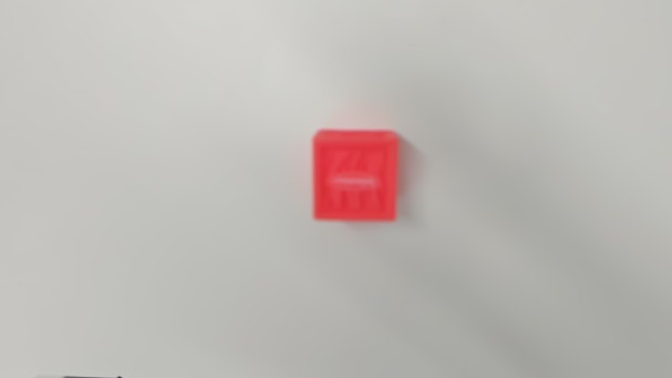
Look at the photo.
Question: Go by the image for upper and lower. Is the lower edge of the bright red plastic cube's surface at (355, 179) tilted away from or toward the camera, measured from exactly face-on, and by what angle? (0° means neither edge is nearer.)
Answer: Away from the camera by 7°

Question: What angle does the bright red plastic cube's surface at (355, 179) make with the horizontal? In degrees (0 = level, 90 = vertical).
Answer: 3°

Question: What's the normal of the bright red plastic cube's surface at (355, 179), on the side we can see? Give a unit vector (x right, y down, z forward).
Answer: (-0.01, 0.14, -0.99)

